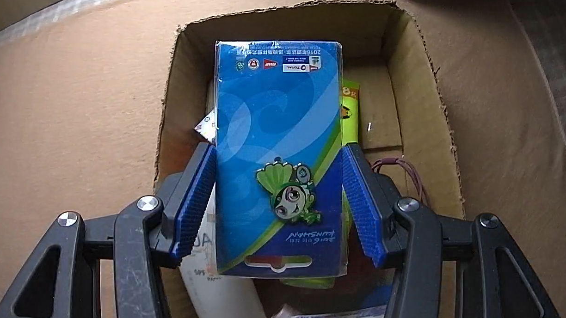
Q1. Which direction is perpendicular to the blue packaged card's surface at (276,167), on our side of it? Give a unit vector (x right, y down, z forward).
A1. x=0.01, y=0.00, z=-1.00

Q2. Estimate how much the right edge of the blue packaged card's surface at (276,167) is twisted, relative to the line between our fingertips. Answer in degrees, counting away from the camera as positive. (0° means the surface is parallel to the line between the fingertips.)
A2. -1

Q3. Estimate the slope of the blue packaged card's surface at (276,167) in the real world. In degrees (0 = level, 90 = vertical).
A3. 13°.

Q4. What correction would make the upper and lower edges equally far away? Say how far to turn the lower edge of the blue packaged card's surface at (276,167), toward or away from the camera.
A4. Turn it 2° toward the camera.

